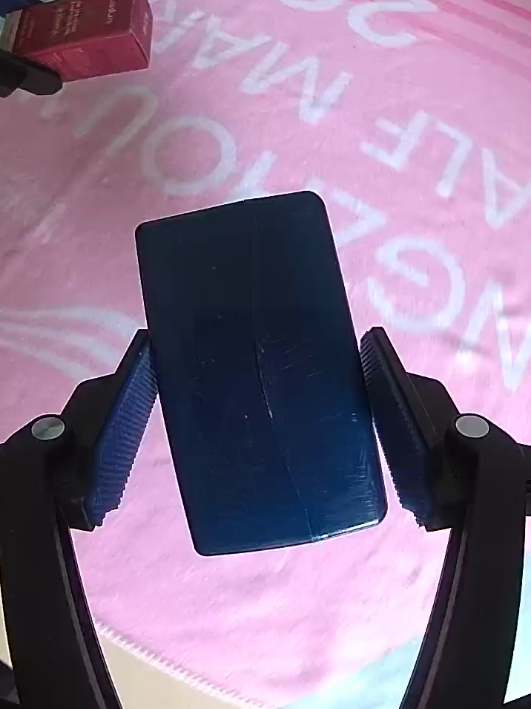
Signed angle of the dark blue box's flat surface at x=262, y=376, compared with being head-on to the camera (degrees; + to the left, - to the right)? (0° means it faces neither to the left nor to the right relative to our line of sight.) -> 3
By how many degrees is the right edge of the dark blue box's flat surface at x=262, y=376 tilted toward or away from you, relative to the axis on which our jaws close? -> 4° toward
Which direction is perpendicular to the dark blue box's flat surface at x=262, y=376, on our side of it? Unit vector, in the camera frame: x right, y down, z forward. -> (-0.05, -0.03, -1.00)
